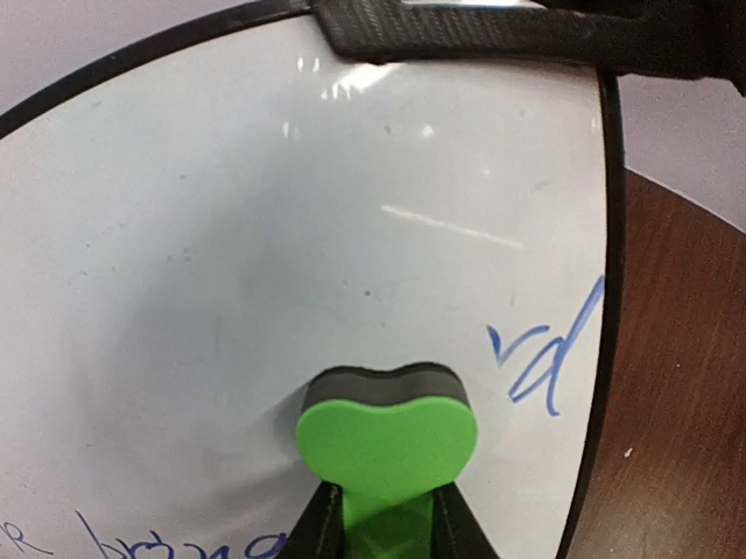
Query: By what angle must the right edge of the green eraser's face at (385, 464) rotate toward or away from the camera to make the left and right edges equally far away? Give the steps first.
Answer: Normal (right, down, forward): [-0.04, 0.18, -0.98]
Result: Turn it 1 degree away from the camera
